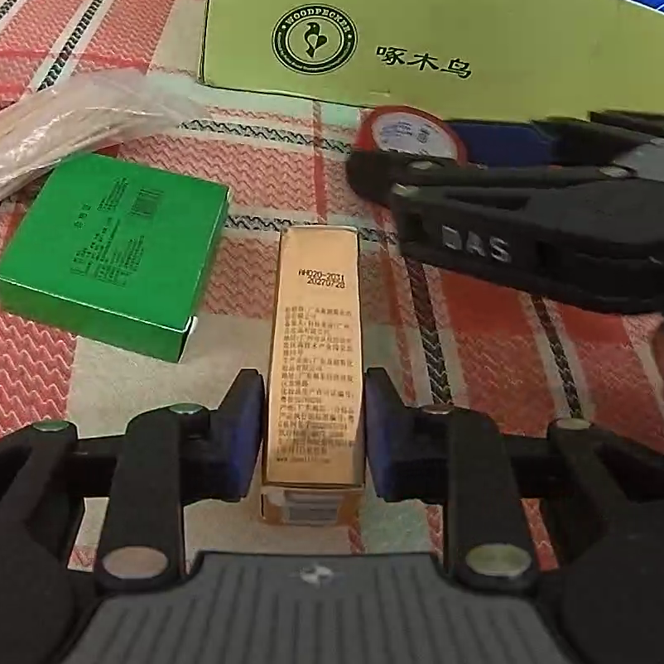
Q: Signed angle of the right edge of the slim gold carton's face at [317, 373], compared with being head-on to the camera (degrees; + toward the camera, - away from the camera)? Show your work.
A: Normal (right, down, forward): [0.01, -0.55, -0.84]
Result: 1
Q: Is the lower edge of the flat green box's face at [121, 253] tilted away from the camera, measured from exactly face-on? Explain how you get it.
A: Normal (right, down, forward): [0.23, -0.52, -0.83]
Result: nope
